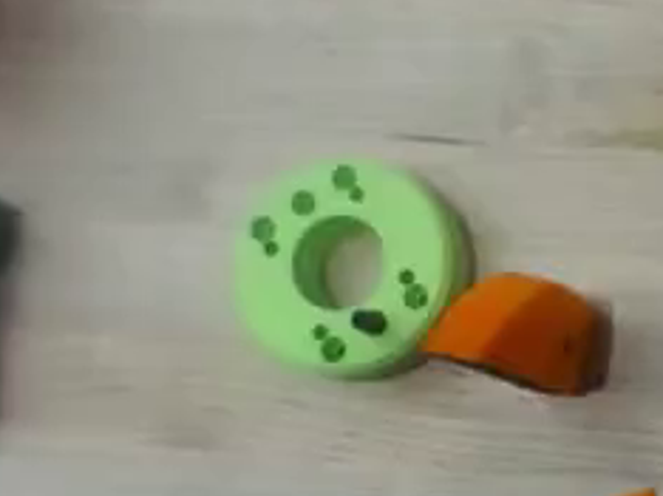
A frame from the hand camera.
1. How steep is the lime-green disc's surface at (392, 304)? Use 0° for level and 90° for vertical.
0 deg.
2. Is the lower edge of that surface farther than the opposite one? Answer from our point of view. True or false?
False.
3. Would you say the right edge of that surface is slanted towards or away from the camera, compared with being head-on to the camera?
Towards.
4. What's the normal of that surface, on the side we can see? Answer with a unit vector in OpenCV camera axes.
x=-0.50, y=-0.25, z=-0.83
